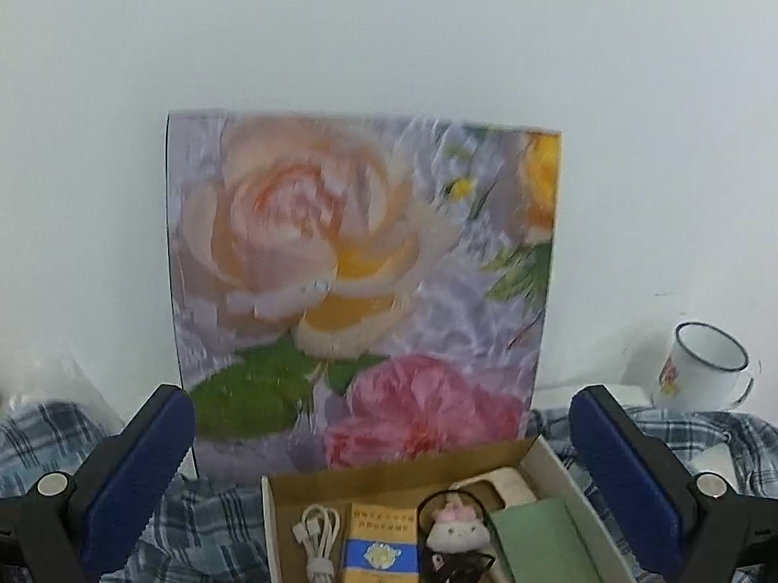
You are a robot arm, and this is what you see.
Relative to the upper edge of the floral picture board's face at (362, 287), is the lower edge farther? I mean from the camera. yes
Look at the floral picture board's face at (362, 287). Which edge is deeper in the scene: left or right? right
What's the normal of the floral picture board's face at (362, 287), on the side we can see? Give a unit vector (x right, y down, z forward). (0.23, 0.26, -0.94)
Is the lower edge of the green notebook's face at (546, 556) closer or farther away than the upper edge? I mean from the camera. closer
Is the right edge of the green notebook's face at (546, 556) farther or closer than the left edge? farther
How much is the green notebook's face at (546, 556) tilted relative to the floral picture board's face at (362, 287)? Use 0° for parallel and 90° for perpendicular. 68°
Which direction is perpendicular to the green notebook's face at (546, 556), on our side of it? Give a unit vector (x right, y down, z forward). (0.20, -0.79, -0.58)
